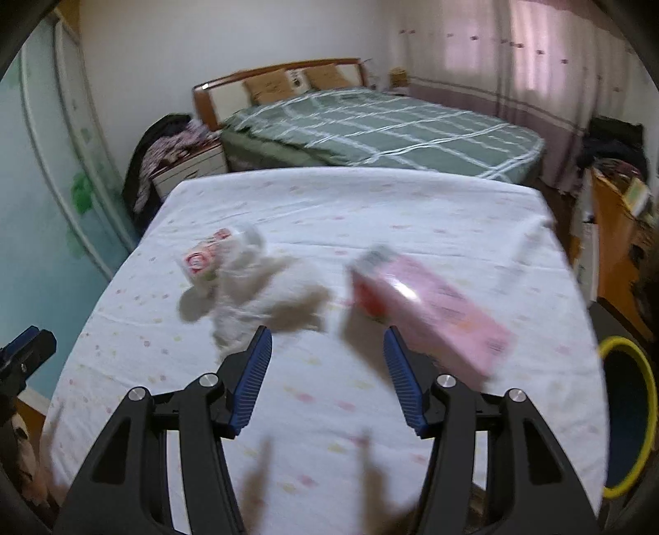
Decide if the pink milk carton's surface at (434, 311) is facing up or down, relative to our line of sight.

up

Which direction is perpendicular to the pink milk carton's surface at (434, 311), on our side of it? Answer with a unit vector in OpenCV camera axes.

[-0.14, -0.65, -0.75]

